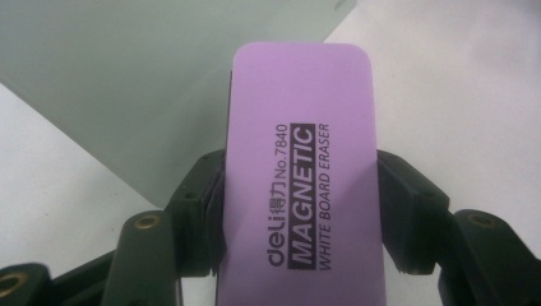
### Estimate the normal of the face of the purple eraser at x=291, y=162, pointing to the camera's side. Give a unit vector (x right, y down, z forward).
x=0.01, y=-0.19, z=-0.98

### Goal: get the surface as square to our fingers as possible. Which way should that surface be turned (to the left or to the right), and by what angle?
turn it 1° to the left

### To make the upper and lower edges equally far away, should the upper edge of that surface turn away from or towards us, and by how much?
turn it 9° towards us

